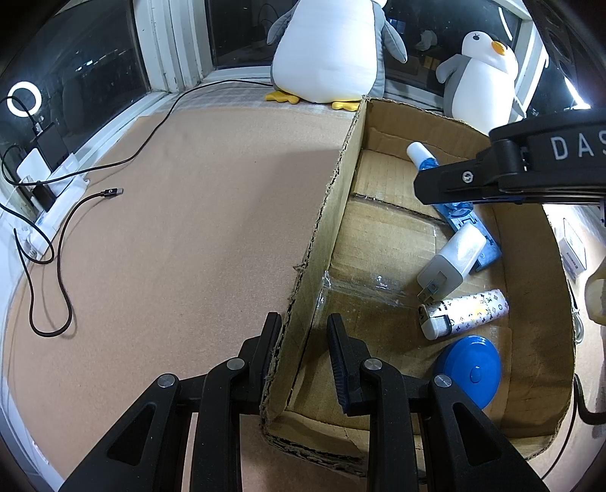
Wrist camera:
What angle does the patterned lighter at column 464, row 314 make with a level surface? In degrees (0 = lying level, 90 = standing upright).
2°
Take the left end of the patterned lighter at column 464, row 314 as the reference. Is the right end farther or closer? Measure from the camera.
Farther
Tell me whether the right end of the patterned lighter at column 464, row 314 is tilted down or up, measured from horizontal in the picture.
Up
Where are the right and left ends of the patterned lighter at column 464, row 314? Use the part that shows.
column 507, row 299 and column 420, row 326
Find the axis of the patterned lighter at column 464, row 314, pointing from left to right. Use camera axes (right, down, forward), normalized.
[0.99, -0.07, 0.11]
